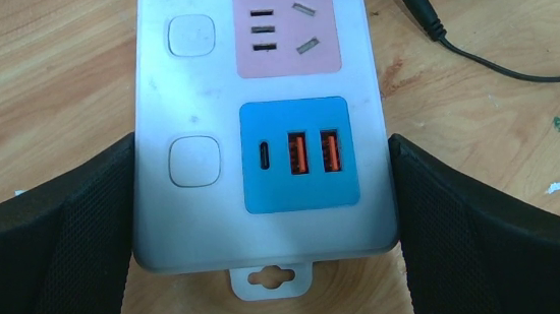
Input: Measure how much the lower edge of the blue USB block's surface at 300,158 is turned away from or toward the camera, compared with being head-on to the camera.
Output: 10 degrees toward
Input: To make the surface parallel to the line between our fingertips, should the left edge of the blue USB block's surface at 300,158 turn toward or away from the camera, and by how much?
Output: turn it 2 degrees away from the camera
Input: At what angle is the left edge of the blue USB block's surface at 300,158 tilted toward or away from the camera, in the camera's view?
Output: 5 degrees toward
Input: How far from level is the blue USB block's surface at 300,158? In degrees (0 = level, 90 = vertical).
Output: 1 degree
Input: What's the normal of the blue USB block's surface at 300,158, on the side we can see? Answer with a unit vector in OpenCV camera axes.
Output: [0.05, -0.17, -0.98]
